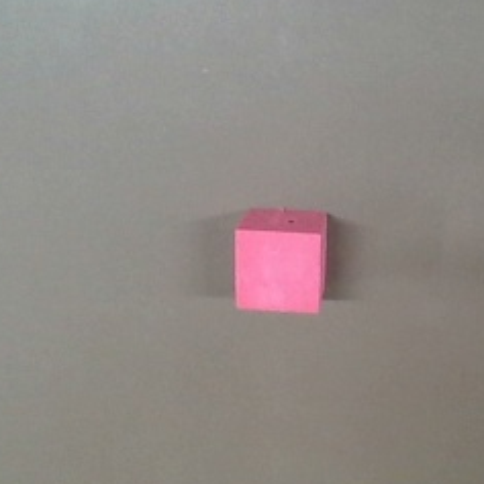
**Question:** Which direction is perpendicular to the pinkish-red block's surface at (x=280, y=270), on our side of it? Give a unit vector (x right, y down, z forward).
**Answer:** (-0.19, 0.27, -0.95)

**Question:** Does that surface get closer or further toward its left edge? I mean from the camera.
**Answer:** further

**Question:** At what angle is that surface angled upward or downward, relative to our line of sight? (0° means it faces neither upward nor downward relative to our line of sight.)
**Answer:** 18 degrees down

